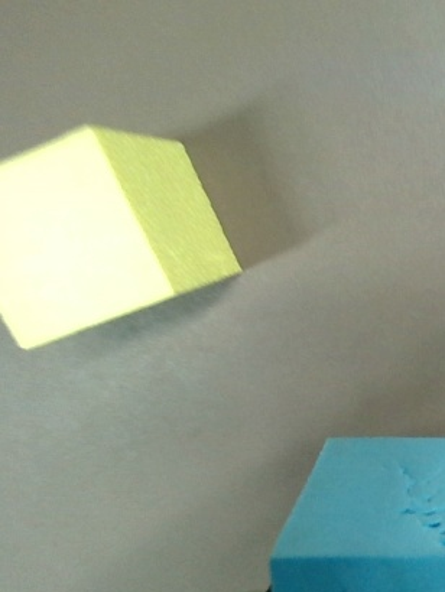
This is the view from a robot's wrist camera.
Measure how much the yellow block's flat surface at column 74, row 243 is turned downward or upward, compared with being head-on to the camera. down by 8°
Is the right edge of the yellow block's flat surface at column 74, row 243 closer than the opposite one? yes
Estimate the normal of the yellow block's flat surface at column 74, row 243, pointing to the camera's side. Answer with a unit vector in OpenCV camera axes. (-0.40, 0.19, -0.90)
